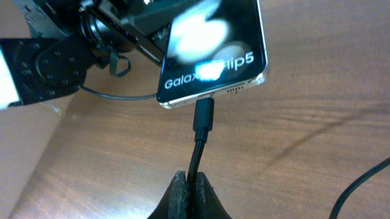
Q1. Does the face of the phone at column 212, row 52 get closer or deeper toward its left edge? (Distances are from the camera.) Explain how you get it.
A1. Normal (right, down, forward): [-0.48, -0.36, -0.80]
Result: deeper

